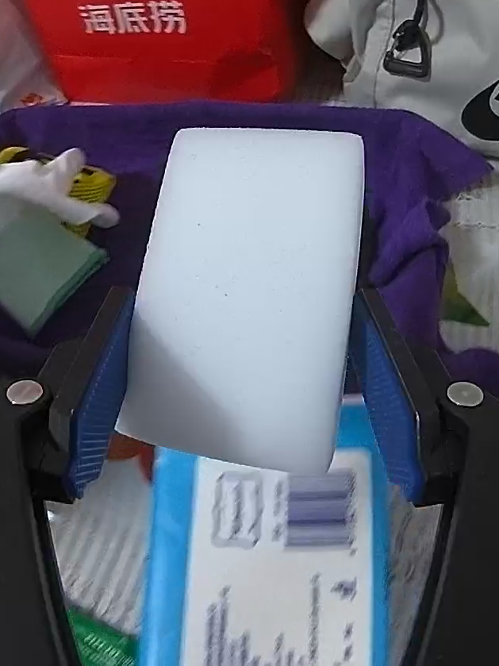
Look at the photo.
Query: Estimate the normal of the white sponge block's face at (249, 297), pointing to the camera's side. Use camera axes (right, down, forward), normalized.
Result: x=-0.15, y=-0.06, z=-0.99
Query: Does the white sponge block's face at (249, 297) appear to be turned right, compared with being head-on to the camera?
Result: No
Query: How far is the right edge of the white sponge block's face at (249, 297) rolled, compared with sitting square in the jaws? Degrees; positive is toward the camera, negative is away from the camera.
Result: 10
